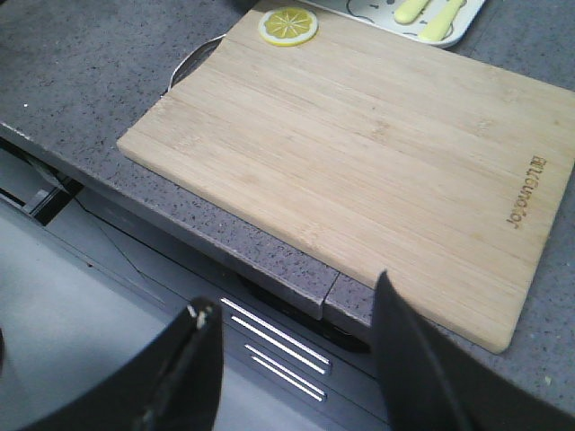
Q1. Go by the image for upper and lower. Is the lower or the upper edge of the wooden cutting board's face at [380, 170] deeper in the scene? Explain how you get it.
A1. Normal (right, down, forward): (-0.05, -0.50, -0.87)
Result: the upper edge

